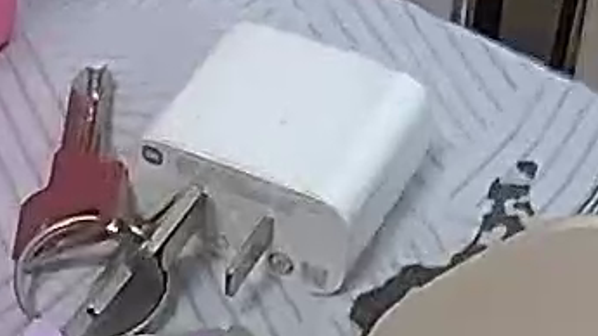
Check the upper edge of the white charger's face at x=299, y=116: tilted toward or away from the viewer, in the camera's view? away
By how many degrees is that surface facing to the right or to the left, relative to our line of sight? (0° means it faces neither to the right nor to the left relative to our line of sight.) 6 degrees right
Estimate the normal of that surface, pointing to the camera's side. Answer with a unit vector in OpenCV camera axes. [0.07, -0.73, -0.67]
